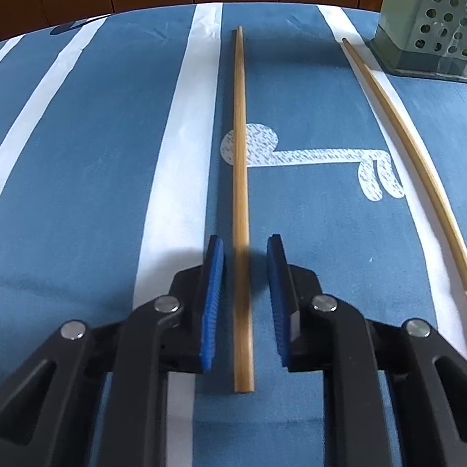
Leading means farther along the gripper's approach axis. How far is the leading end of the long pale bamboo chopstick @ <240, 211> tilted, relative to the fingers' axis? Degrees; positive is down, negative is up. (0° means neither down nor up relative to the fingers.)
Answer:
-36
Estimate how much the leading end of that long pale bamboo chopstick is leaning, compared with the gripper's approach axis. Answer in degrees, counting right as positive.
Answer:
-1
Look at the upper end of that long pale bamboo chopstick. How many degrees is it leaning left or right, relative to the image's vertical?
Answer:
Left by 1°.
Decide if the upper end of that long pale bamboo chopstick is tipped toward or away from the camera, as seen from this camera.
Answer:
Away from the camera.
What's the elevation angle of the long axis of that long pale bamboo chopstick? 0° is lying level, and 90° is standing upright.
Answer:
0°.
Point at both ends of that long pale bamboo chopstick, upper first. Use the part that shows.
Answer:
<239, 27> and <242, 393>
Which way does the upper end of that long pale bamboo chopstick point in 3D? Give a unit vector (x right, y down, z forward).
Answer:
[0.00, -0.89, 0.46]
